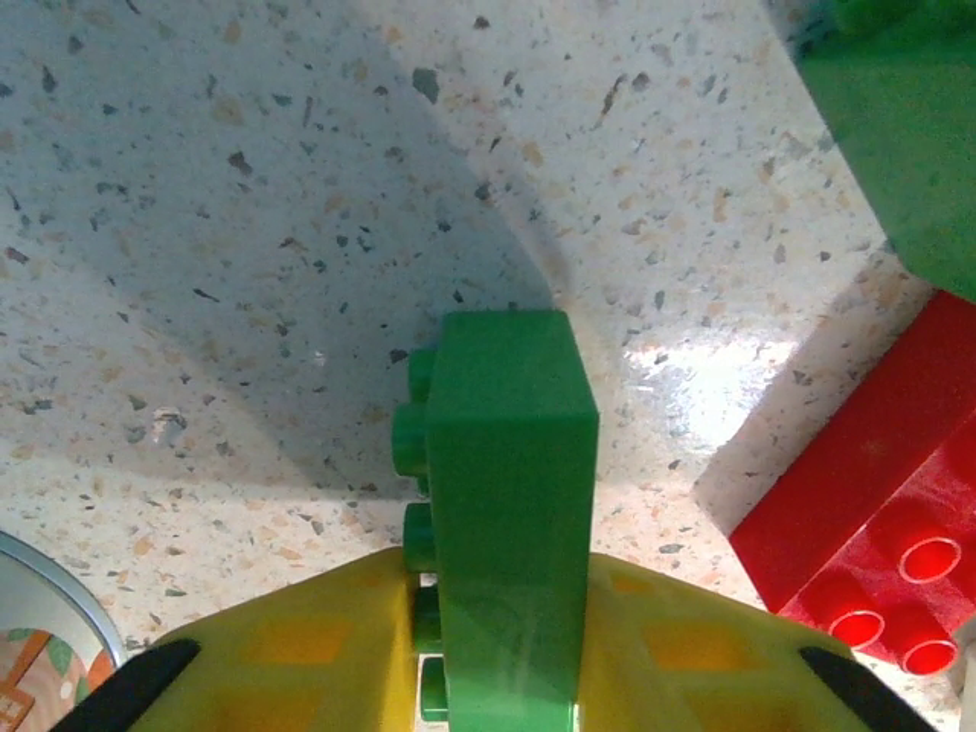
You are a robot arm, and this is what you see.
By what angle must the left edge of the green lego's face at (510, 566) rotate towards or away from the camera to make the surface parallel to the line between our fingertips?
0°

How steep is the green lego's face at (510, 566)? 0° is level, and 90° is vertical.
3°

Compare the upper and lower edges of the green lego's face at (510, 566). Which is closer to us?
upper

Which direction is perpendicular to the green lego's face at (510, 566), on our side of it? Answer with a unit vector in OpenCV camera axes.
(-0.02, 0.42, -0.91)

